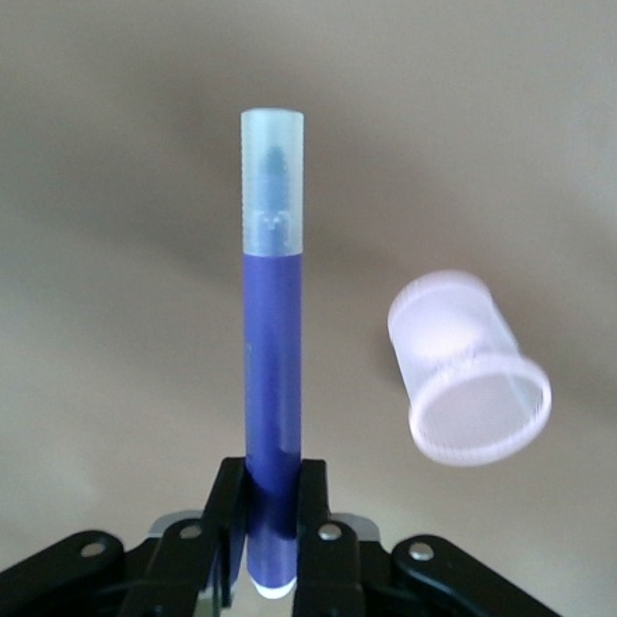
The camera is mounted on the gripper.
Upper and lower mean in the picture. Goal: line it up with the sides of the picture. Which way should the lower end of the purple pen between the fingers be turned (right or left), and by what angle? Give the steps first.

Ends: lower column 272, row 596; upper column 274, row 109
Result: 0 degrees

